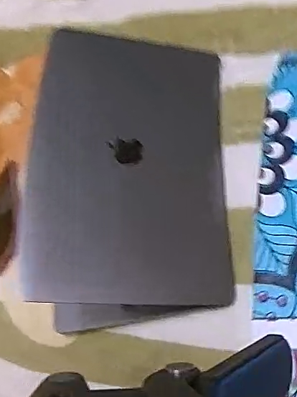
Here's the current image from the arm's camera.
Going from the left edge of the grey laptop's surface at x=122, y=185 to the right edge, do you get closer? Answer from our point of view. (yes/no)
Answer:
No.
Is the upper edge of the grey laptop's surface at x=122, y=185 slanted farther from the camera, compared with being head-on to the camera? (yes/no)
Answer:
Yes.
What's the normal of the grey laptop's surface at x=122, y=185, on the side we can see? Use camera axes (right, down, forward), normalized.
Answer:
(0.20, -0.42, -0.88)
